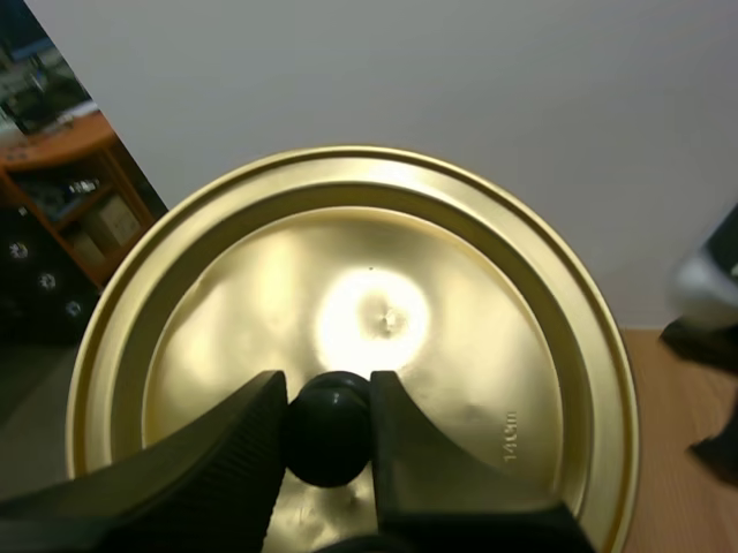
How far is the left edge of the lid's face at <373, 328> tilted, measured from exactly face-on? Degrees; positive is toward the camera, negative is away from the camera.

-5

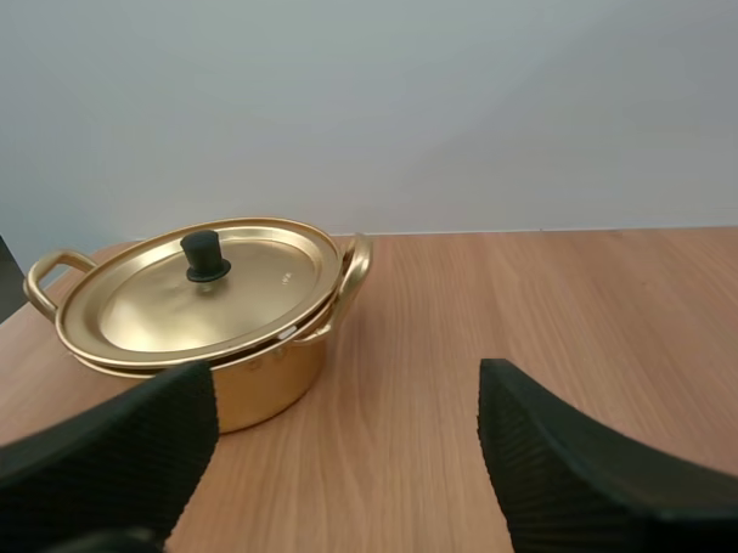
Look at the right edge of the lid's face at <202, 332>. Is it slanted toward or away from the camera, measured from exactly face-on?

toward

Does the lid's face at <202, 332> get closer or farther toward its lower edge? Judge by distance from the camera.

closer

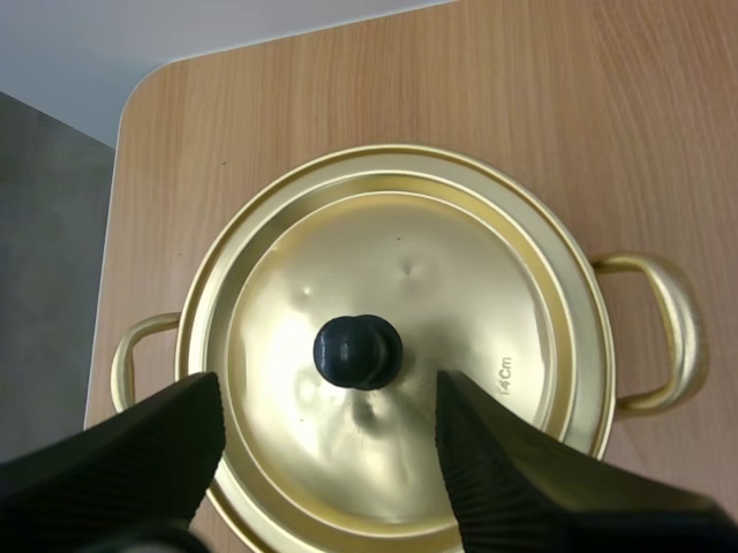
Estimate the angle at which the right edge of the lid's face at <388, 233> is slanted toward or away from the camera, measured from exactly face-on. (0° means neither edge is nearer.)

toward by 14°

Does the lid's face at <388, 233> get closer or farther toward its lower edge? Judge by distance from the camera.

closer

